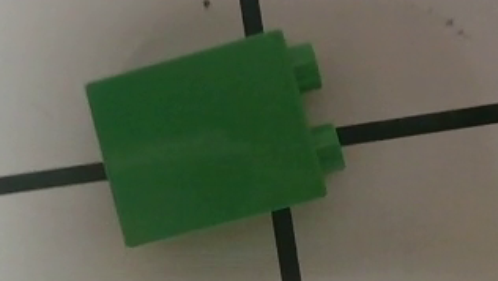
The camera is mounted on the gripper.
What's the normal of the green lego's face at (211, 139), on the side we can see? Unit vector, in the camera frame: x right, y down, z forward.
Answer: (-0.09, 0.06, -0.99)
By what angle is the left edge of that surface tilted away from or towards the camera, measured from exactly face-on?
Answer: 8 degrees away
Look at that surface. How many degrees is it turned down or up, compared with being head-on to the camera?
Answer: 3 degrees down
